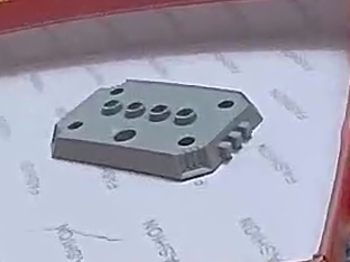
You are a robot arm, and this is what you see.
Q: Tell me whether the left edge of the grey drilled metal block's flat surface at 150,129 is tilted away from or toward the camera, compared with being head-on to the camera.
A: Away
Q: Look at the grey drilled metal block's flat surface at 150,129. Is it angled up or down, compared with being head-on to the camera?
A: Up
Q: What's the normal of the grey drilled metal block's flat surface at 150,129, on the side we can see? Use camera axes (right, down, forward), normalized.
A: (-0.22, -0.83, -0.51)
